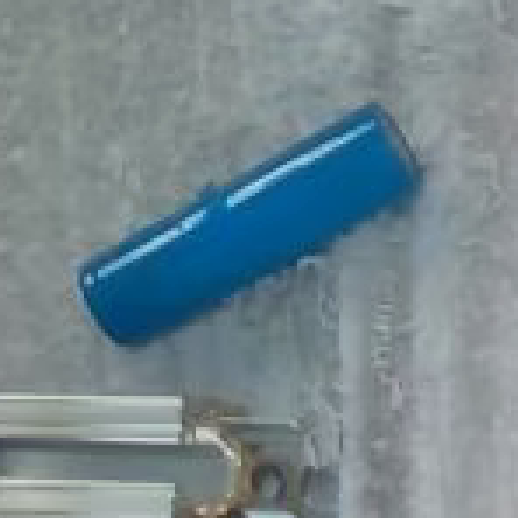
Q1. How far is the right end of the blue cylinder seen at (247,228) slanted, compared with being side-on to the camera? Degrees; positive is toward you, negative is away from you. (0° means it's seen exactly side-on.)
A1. 13

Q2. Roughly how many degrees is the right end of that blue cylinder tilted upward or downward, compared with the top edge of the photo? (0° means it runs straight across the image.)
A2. 29 degrees upward

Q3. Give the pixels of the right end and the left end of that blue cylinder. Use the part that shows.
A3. (404,141) and (91,314)

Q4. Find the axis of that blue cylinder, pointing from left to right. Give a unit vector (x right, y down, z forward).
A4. [0.85, -0.47, -0.22]

